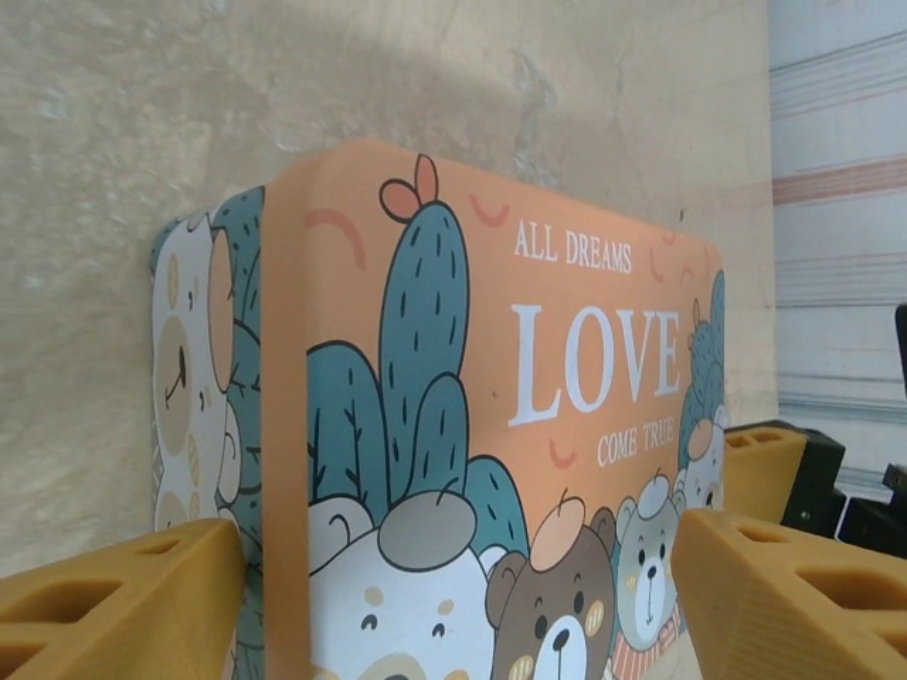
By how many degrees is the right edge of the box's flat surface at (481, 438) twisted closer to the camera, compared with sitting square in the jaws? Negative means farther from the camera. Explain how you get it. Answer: Normal (right, down, forward): [0.73, 0.02, -0.69]
Line between the fingertips: [1.00, 0.00, -0.01]
Result: -47
